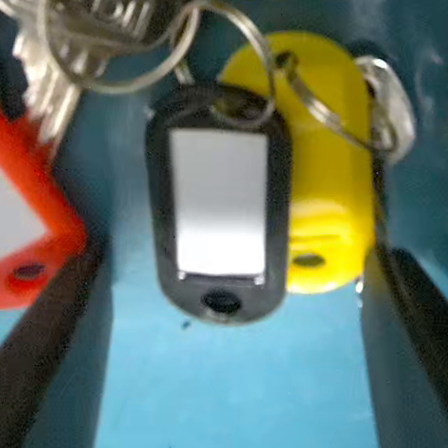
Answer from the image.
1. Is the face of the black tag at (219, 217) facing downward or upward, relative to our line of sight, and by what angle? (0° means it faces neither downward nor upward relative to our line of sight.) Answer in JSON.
{"direction": "down", "degrees": 45}
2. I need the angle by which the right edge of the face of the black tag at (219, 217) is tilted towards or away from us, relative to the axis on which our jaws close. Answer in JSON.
{"direction": "towards", "degrees": 1}
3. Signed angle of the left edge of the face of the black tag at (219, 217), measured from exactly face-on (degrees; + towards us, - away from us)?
-2
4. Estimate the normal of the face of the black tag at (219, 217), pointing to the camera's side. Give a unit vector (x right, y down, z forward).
(-0.02, 0.71, -0.70)
